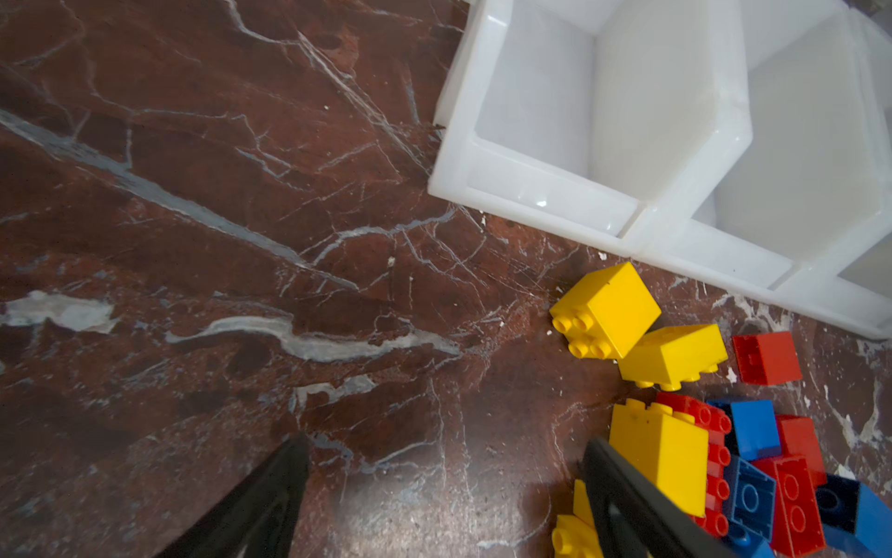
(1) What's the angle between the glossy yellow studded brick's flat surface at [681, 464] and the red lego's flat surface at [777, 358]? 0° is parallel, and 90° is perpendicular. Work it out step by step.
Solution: Normal (right, down, forward): [0.32, -0.17, -0.93]
Other normal: [0.30, -0.17, -0.94]
Result: 1 deg
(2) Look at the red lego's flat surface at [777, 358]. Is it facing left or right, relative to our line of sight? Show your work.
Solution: Normal (right, down, forward): [0.30, -0.17, -0.94]
Result: Right
